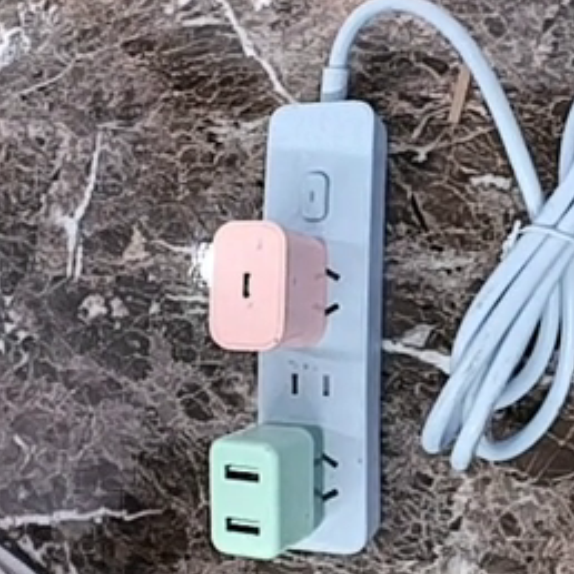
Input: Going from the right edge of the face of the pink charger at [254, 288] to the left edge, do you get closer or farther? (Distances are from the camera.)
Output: farther
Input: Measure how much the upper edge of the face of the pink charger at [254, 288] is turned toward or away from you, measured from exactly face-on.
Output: 3° away
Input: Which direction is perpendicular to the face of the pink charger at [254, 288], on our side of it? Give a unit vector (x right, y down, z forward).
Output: [-0.37, -0.06, -0.93]
